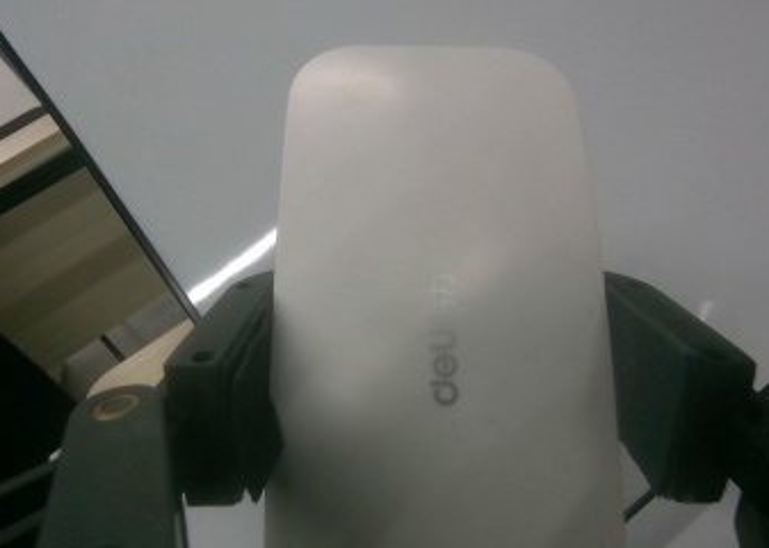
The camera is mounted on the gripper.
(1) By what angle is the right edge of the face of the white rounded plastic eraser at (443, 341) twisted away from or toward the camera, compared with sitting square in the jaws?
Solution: away by 1 degree
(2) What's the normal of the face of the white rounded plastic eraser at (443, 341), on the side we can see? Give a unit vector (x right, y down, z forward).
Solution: x=0.01, y=-0.25, z=-0.97
